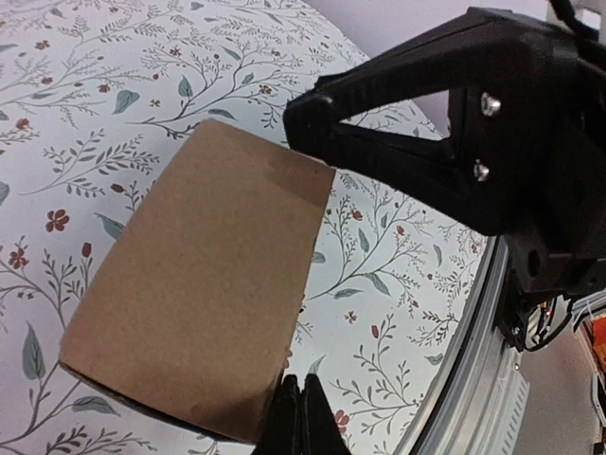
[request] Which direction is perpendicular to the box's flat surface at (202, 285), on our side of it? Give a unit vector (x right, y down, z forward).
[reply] x=0.34, y=-0.52, z=-0.78
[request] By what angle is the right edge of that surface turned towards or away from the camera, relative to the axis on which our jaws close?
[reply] away from the camera by 20°
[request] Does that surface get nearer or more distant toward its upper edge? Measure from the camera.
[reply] more distant
